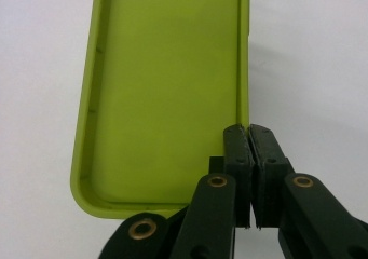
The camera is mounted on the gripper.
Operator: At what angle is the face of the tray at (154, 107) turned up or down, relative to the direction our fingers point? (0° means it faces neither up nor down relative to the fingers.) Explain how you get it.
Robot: Normal (right, down, forward): x=-0.16, y=-0.08, z=-0.98
Fingers: x=0.16, y=-0.31, z=0.94
Result: 23 degrees up
